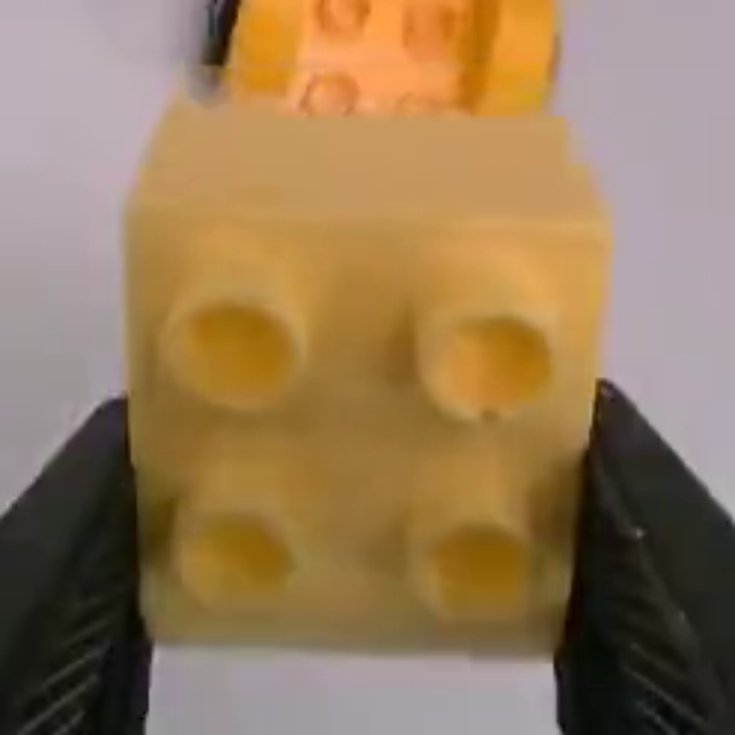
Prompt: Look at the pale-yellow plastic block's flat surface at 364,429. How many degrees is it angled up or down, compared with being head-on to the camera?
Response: Down by 32°

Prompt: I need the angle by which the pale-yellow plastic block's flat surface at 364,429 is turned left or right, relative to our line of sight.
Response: Right by 2°

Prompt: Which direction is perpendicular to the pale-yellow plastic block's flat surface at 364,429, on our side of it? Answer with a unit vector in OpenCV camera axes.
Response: [0.04, 0.49, -0.87]

